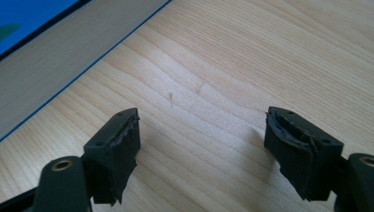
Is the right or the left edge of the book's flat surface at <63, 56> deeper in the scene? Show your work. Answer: Normal (right, down, forward): x=0.81, y=0.52, z=-0.28
Result: The right edge.
